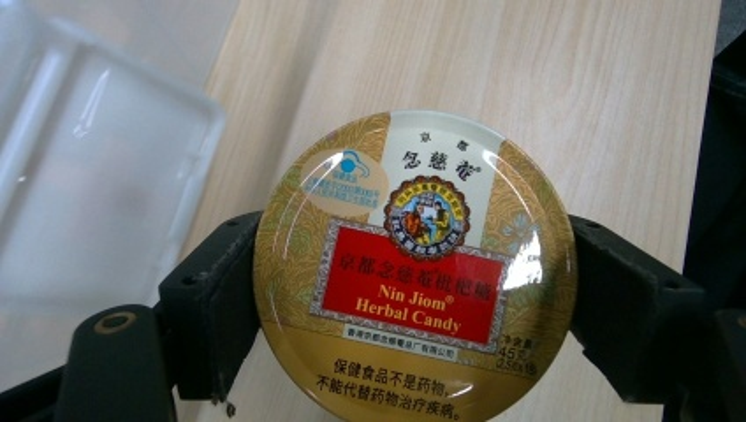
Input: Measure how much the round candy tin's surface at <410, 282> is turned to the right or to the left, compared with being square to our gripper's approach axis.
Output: 1° to the left.
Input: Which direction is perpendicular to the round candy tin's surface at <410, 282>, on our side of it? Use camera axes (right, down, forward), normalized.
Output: [-0.02, -0.04, -1.00]
